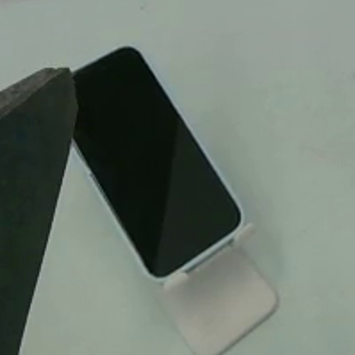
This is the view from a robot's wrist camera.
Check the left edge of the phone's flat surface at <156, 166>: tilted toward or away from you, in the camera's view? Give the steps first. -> Normal (right, down, forward): (0.18, -0.21, -0.96)
Result: Toward.
